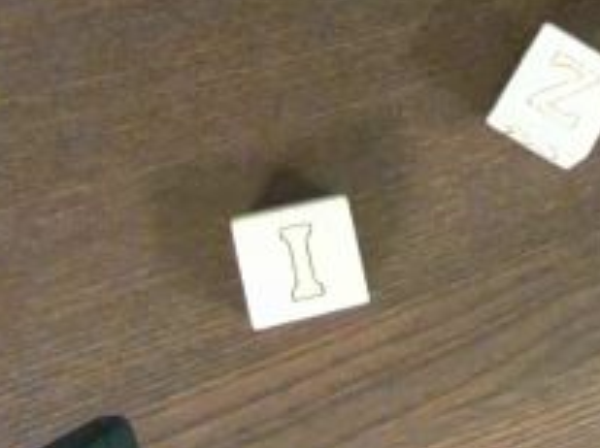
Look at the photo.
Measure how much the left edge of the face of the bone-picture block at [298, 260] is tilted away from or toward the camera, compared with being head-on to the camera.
5 degrees away from the camera

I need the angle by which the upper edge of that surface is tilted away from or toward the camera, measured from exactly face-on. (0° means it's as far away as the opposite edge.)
1 degree away from the camera

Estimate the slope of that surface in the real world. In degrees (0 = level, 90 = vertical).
2 degrees

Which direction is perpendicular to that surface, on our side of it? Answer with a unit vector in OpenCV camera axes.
(-0.08, -0.05, -1.00)

